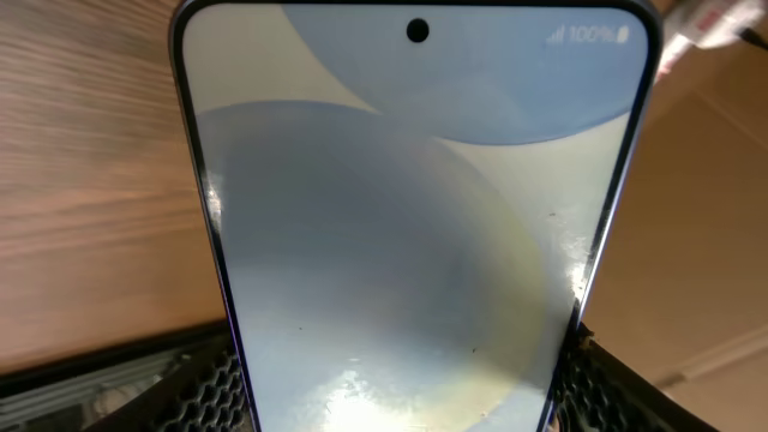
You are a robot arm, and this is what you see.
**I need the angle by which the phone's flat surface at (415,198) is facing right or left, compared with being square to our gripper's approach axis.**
0 deg

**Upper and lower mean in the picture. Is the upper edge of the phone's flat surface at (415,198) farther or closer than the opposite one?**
closer

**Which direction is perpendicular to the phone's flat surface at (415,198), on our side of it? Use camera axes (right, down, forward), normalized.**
(0.00, 0.43, -0.90)

